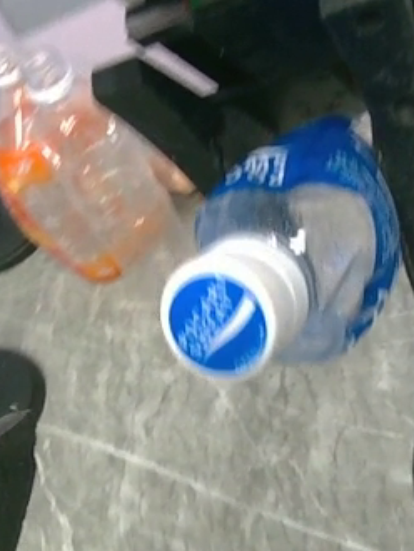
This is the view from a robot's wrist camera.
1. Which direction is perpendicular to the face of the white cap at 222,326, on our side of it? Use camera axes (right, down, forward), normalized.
x=-0.41, y=0.21, z=-0.89
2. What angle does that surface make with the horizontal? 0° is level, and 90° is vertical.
50 degrees.
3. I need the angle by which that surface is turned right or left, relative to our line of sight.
24 degrees left.
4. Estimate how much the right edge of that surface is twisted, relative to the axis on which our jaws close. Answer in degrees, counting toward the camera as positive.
20
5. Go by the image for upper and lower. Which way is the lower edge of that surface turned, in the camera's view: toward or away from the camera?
Away.
